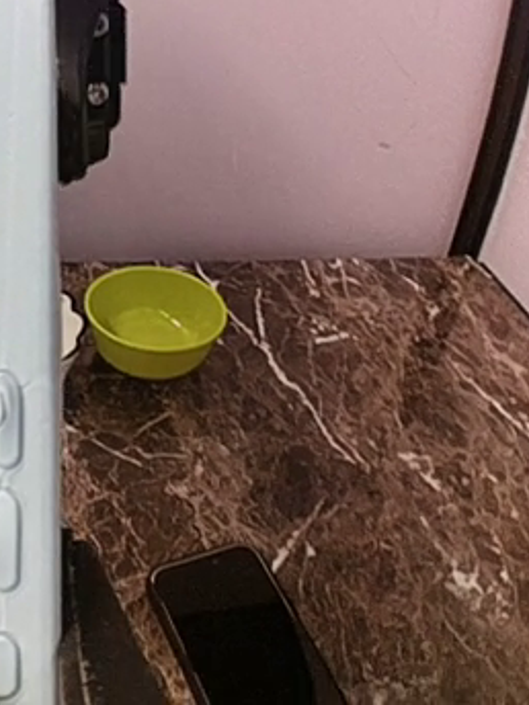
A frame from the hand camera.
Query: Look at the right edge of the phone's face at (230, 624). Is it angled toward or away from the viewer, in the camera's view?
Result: away
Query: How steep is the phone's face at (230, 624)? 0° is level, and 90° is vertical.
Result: 2°
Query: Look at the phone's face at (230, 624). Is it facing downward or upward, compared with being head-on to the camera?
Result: up
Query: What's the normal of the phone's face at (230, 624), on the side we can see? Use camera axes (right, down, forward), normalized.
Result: [0.19, -0.75, -0.63]
